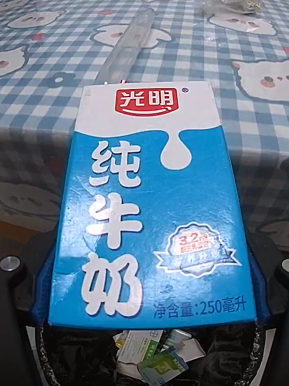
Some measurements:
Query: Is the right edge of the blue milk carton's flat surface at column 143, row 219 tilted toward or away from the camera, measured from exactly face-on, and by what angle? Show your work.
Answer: Normal (right, down, forward): x=-0.06, y=-0.50, z=-0.87
Result: Toward the camera by 4 deg
